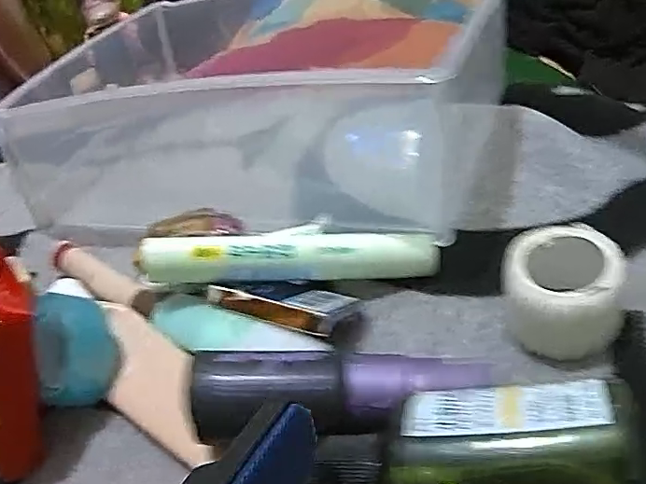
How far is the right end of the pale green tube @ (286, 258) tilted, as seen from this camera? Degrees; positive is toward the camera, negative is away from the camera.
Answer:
0
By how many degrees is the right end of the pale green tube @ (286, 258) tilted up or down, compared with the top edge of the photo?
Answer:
up by 1 degree
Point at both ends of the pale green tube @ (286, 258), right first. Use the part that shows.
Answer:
(438, 256) and (135, 260)
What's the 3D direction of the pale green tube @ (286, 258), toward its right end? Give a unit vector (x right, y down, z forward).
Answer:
x=1.00, y=-0.01, z=0.06
